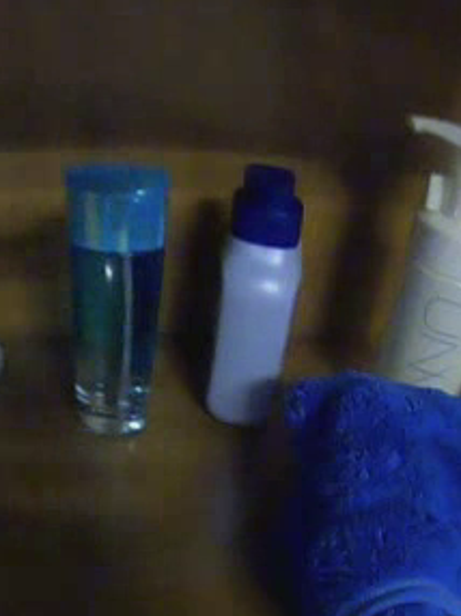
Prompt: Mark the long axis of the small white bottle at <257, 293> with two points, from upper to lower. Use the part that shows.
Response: <268, 164> and <237, 424>

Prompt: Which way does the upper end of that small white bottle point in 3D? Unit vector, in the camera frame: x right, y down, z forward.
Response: x=0.13, y=-0.95, z=-0.30

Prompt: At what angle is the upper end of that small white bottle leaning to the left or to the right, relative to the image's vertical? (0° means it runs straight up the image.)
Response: right by 7°

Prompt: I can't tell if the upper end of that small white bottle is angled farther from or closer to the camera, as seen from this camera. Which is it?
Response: closer

